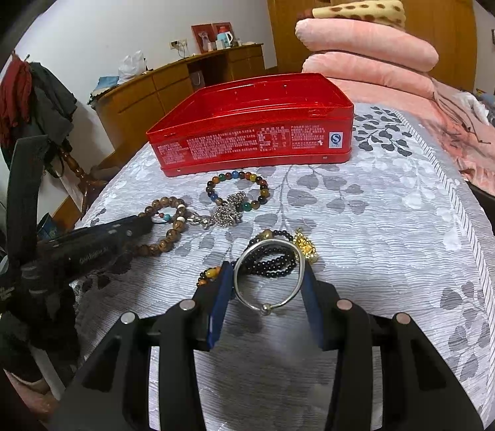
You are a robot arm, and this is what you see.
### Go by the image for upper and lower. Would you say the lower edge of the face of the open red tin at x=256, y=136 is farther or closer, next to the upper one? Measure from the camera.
Farther.

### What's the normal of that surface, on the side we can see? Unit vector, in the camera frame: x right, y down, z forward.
(-0.13, 0.74, -0.66)

